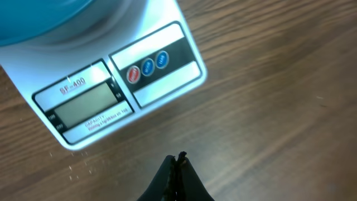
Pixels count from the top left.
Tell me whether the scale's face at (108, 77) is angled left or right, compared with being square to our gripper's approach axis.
Right
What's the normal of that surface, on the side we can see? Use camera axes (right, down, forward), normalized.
(0.18, 0.23, -0.96)
